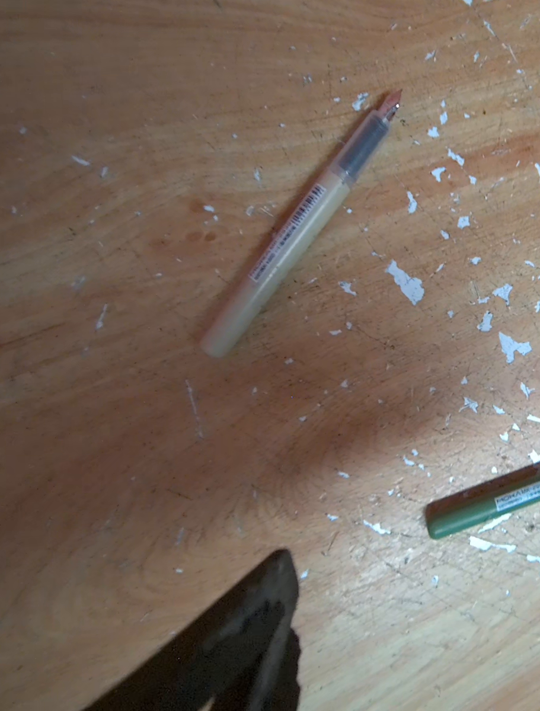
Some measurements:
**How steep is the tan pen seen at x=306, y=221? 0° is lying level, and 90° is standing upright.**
1°.

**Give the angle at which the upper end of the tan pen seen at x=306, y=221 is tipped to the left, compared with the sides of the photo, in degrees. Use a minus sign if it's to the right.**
-37

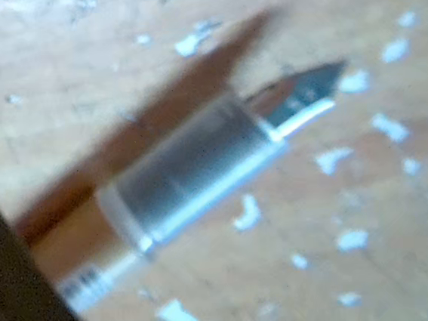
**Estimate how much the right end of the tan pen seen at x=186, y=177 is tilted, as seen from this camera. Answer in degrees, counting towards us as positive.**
8

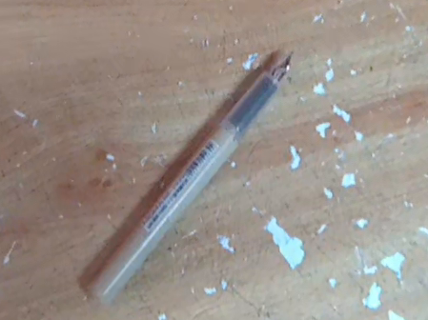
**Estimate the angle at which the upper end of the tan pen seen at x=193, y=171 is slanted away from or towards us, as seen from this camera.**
7° away from us.

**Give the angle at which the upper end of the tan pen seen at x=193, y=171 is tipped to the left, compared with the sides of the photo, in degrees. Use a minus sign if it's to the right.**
-39

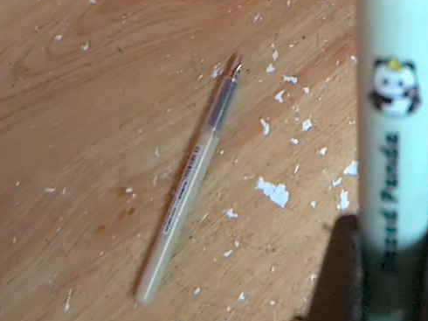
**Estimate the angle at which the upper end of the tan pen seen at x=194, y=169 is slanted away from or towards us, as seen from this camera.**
3° away from us.

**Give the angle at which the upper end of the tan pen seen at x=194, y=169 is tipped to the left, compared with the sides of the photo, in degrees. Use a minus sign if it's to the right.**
-22

